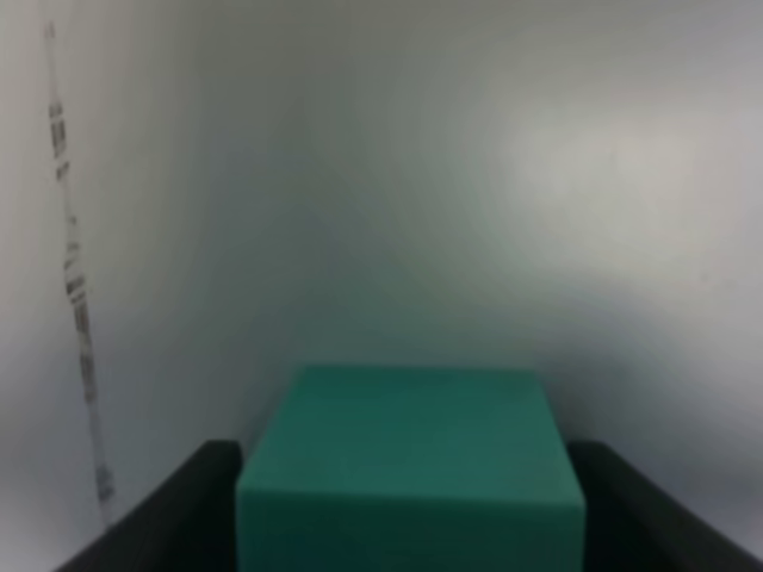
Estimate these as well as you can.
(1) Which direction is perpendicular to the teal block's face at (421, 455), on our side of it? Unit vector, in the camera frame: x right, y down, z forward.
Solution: [0.02, -0.96, -0.27]
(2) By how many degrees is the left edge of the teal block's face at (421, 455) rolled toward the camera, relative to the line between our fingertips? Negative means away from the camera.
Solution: 2
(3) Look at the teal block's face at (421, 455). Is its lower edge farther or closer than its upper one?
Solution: Closer
